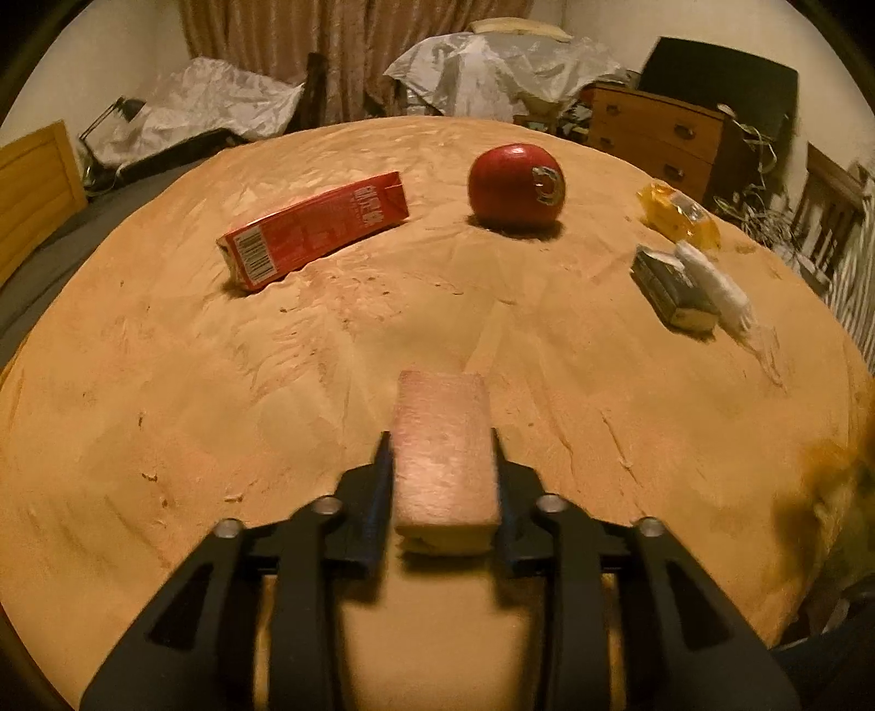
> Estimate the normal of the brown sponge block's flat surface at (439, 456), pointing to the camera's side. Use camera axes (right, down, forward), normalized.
(-0.05, -0.73, -0.68)
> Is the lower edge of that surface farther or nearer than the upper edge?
nearer
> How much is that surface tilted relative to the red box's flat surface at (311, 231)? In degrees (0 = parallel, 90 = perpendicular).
77 degrees
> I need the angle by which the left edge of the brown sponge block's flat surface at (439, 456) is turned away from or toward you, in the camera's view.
3 degrees away
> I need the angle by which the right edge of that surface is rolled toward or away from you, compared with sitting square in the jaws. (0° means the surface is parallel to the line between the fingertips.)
3 degrees toward
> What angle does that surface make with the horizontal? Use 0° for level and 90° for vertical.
6 degrees
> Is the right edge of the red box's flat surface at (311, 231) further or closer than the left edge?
further
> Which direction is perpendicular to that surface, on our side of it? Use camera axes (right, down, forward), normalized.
(0.67, 0.29, -0.68)
